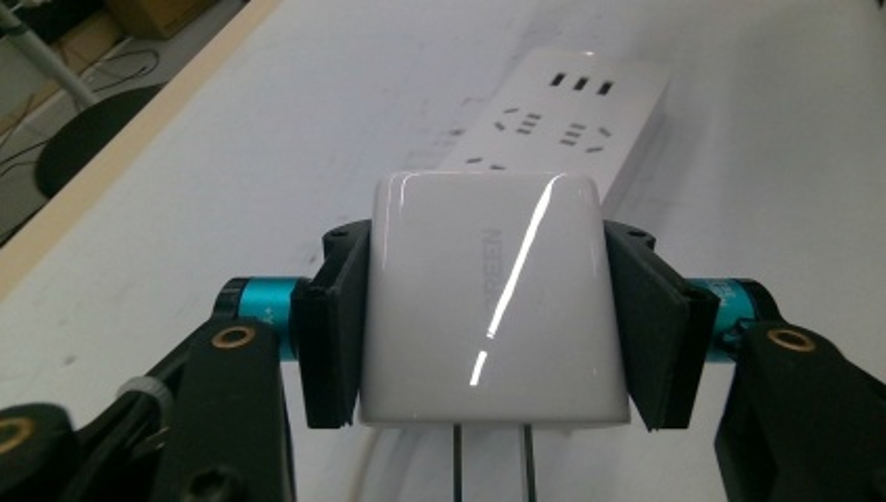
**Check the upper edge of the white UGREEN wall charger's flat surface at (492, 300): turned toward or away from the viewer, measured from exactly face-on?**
away

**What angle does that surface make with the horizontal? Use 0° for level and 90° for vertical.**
18 deg

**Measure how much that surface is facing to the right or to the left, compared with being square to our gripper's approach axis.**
left by 2 deg

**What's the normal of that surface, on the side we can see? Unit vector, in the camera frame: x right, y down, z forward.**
(-0.03, -0.35, -0.94)

